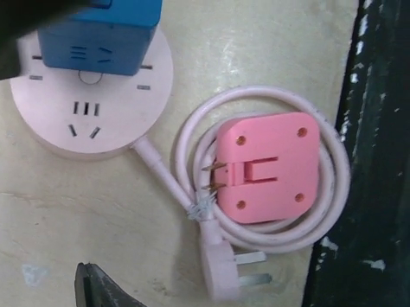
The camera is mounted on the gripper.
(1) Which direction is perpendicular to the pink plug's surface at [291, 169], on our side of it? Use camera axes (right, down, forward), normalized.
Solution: x=0.38, y=0.09, z=-0.92
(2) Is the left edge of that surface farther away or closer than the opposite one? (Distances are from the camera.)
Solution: closer
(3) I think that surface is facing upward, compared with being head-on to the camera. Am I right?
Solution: no
